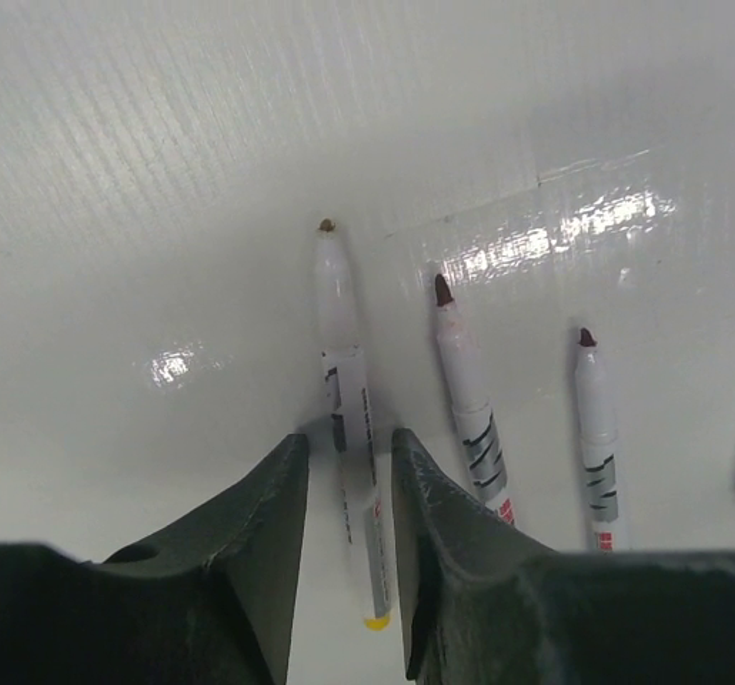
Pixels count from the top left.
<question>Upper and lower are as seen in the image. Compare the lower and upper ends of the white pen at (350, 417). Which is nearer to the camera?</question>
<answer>Upper</answer>
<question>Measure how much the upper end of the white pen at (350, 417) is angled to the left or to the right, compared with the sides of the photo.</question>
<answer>Left by 7°</answer>
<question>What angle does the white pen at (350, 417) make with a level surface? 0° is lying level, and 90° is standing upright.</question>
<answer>2°</answer>
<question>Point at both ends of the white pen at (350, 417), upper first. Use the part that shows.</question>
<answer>(327, 220) and (376, 630)</answer>
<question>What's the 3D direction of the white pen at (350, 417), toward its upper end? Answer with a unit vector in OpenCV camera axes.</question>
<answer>[-0.09, -0.90, -0.43]</answer>
